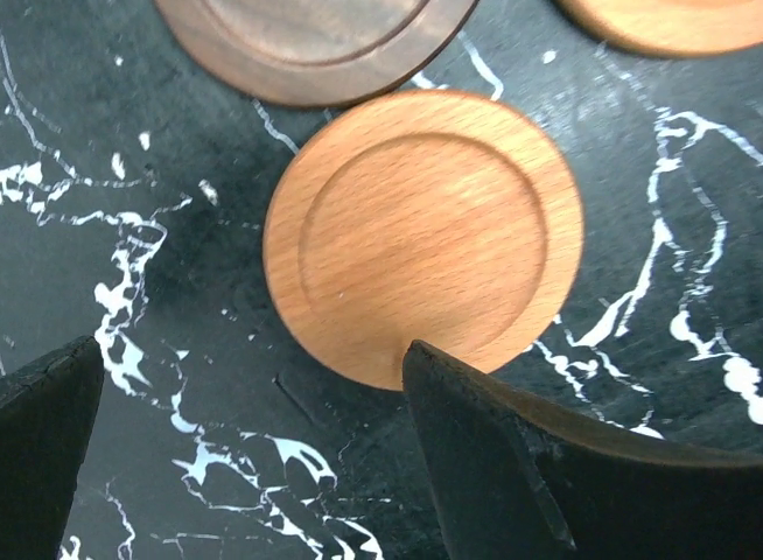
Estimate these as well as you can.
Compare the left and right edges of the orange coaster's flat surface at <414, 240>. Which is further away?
right
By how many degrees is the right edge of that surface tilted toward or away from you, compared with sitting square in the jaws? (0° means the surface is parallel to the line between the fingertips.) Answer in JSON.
{"direction": "toward", "degrees": 6}
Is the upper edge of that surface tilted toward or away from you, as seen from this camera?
toward
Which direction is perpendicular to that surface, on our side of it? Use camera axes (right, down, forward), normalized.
[0.12, 0.36, -0.93]
